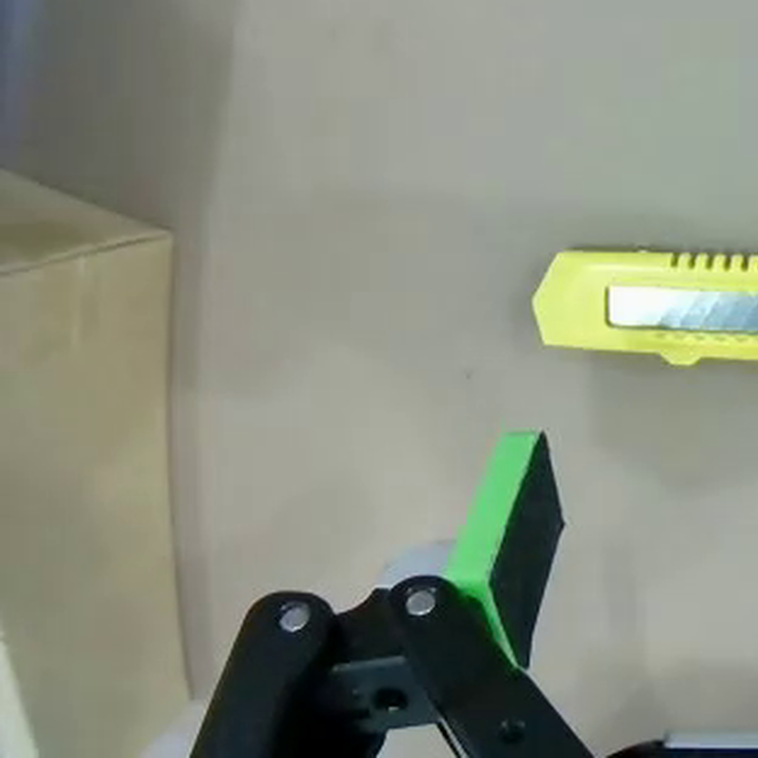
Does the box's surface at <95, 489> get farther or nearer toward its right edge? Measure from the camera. farther
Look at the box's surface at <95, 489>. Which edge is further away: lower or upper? lower
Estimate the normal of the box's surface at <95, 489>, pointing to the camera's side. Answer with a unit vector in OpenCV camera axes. x=0.88, y=0.28, z=-0.39
